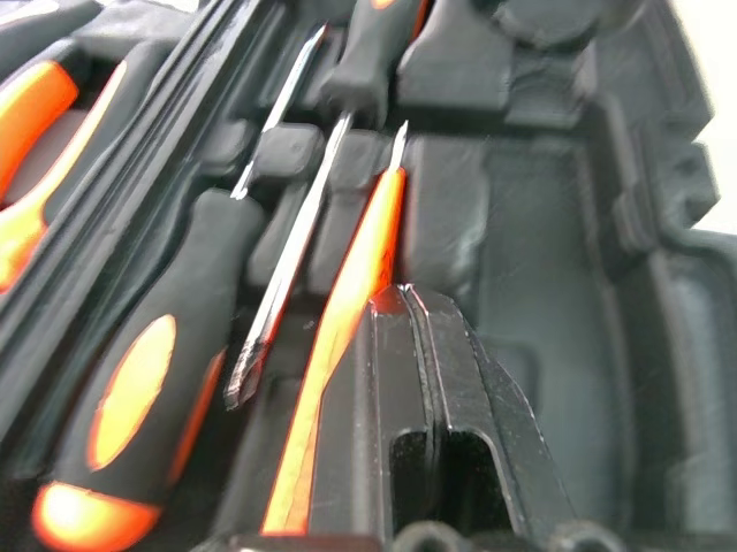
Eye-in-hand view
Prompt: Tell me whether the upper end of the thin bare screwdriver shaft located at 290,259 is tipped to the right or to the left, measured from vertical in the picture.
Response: to the right

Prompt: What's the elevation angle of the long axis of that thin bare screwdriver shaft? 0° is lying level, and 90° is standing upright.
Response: 2 degrees

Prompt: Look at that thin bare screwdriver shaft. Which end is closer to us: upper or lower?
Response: the lower end

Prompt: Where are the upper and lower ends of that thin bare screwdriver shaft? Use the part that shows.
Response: 348,111 and 233,409

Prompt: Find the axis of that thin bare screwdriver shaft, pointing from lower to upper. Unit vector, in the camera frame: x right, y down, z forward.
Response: (0.24, -0.85, 0.46)

